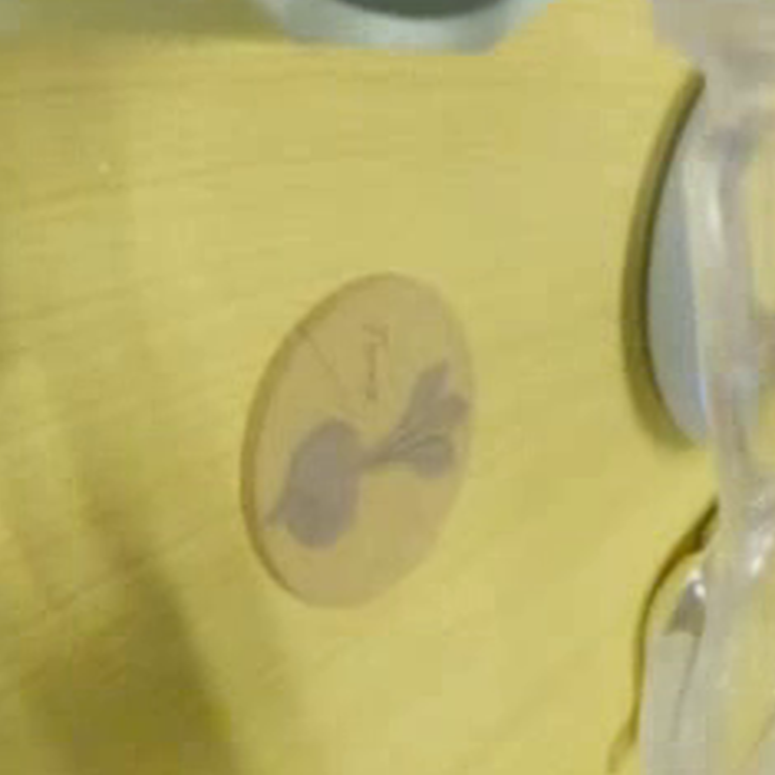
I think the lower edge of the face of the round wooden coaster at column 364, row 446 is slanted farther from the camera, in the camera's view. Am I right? yep
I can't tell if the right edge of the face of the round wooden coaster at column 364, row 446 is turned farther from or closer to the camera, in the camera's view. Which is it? farther
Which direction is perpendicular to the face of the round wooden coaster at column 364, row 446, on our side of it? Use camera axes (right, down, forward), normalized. [0.79, 0.21, -0.58]
